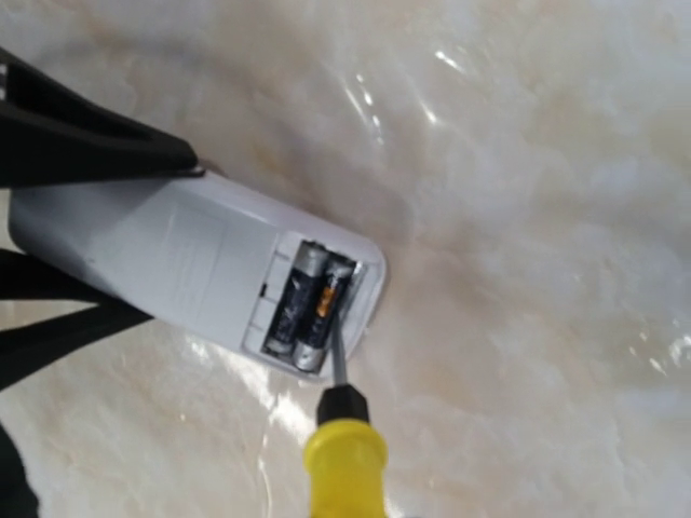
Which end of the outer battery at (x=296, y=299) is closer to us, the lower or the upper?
Upper.
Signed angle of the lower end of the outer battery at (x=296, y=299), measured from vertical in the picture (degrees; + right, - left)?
-22
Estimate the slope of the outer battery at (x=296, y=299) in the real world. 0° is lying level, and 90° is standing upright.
11°.
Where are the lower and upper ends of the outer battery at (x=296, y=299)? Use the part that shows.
(x=275, y=352) and (x=317, y=245)
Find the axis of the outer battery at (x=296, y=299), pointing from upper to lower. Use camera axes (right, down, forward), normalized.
(-0.36, 0.85, 0.37)
